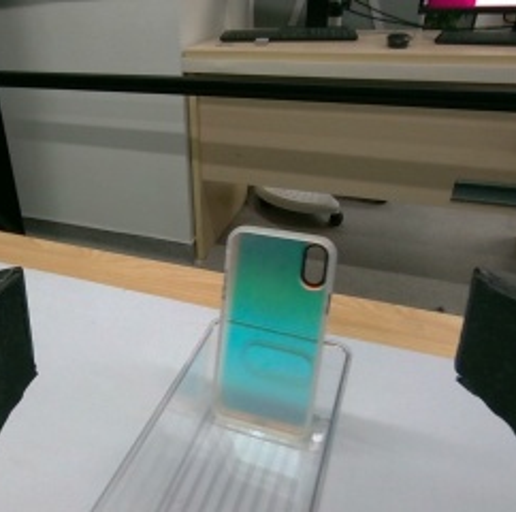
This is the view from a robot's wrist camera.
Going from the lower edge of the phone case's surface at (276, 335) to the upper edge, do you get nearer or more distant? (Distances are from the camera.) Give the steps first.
Normal (right, down, forward): [-0.22, 0.16, -0.96]
Result: nearer

